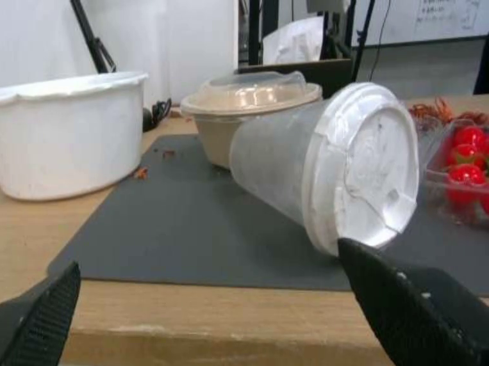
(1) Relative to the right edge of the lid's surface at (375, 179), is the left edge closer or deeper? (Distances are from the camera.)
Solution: Closer
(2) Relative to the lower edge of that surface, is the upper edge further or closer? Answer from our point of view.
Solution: Closer
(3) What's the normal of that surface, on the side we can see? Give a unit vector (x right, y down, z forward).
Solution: x=0.51, y=0.14, z=-0.85
